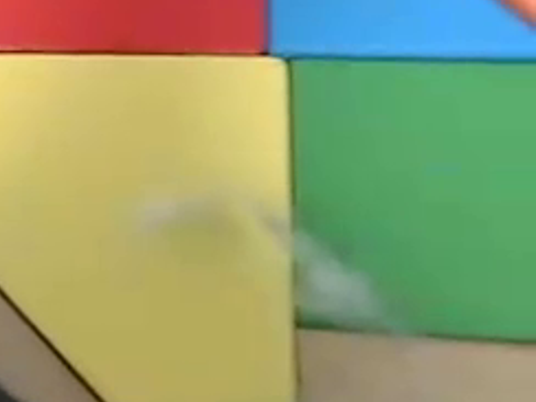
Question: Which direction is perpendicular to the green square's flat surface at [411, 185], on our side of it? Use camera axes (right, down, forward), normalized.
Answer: x=0.20, y=-0.10, z=-0.98

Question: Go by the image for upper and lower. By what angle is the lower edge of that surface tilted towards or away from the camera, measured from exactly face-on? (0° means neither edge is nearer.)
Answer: towards by 7°

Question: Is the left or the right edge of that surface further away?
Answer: right

